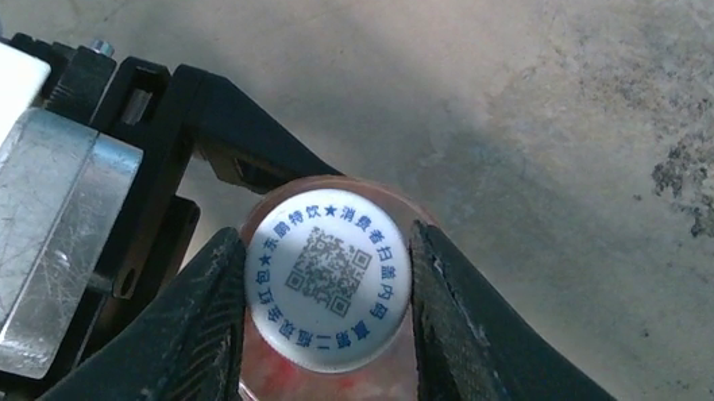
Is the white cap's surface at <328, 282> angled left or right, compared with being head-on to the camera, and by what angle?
3° left
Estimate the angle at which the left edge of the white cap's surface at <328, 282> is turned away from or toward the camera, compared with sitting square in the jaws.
2° away
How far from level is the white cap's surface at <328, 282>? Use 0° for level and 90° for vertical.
5°
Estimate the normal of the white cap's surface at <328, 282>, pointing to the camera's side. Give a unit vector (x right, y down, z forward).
[0.00, -0.17, -0.99]
